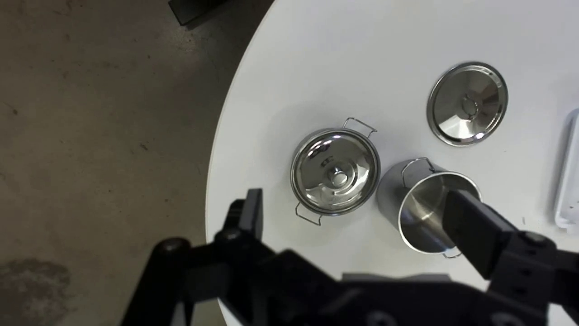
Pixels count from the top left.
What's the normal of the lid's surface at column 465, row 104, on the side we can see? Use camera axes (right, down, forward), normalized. (0.06, 0.21, -0.98)
